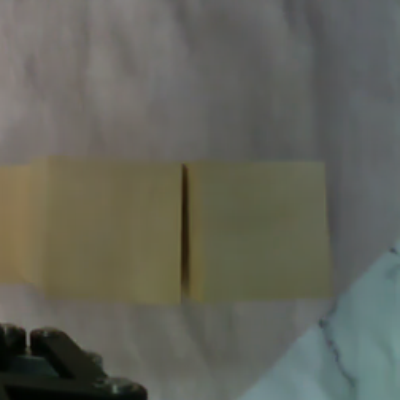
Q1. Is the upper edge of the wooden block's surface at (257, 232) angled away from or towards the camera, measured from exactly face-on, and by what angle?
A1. 4° towards the camera

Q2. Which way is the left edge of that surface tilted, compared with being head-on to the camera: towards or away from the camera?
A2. Towards the camera

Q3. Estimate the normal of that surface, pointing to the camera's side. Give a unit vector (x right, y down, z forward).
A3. (0.42, 0.03, -0.91)

